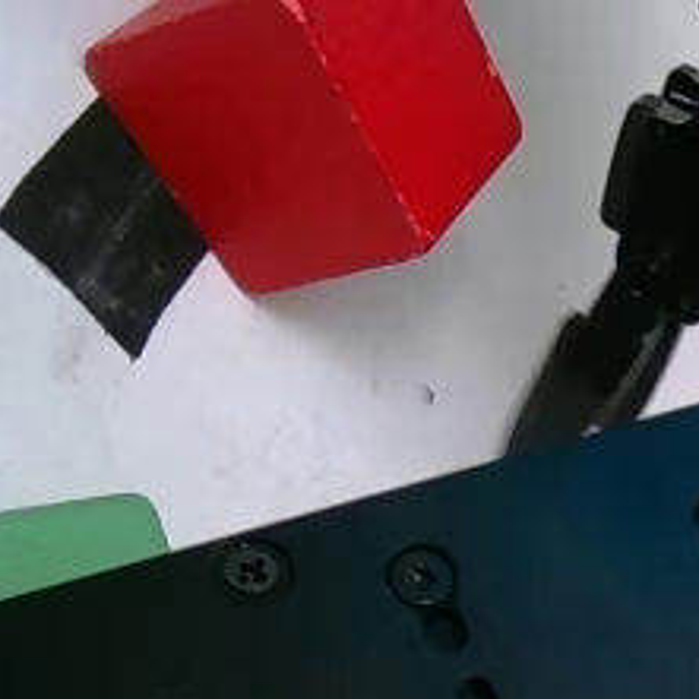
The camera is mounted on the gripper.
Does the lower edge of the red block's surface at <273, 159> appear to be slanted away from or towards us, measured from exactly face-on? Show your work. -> Normal (right, down, forward): [-0.45, 0.62, -0.65]
Result: Away.
